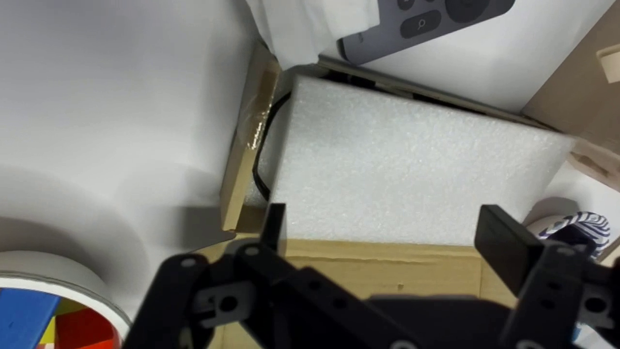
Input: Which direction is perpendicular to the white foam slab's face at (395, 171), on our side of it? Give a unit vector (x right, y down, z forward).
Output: x=0.24, y=0.45, z=-0.86
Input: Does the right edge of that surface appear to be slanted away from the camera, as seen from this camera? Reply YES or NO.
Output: YES
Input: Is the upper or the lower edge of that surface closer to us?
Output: Upper.
